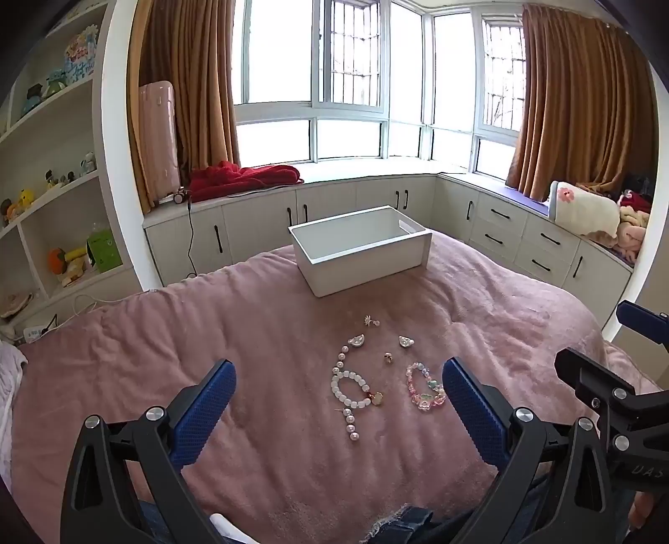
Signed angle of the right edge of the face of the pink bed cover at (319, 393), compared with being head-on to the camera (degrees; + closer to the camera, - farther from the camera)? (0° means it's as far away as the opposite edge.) 5
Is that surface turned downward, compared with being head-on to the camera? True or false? false
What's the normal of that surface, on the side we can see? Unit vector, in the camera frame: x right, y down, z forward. (-0.03, -0.83, -0.55)
